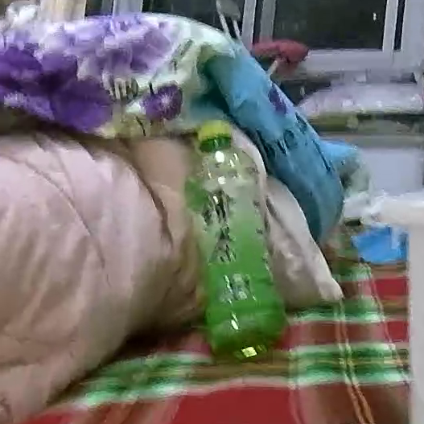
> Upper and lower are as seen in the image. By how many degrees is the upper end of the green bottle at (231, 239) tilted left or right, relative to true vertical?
7° left
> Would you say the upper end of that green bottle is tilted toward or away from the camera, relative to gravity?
away
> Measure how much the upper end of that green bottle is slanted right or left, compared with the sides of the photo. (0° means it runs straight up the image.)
9° left
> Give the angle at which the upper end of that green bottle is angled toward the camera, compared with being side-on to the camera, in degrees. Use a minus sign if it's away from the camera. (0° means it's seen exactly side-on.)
-25
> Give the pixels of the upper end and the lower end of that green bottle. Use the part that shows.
(216, 121) and (253, 359)
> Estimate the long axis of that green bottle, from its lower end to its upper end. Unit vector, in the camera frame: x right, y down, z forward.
x=-0.16, y=-0.88, z=0.45
